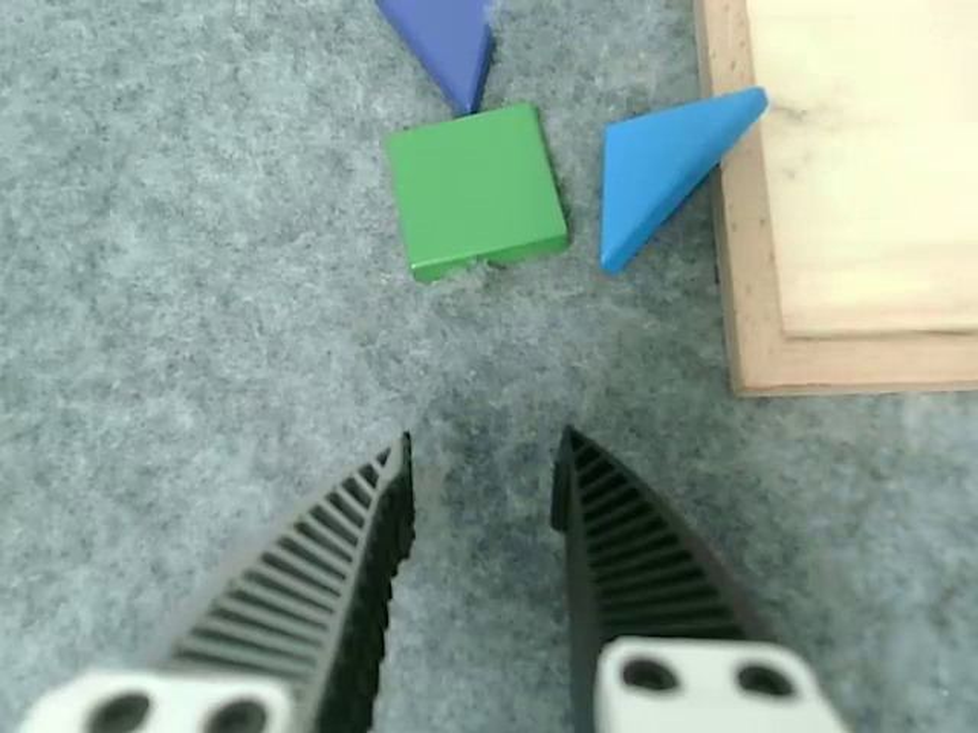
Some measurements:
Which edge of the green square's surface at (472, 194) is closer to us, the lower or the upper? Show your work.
Normal (right, down, forward): x=-0.10, y=-0.23, z=-0.97
Result: The lower edge.
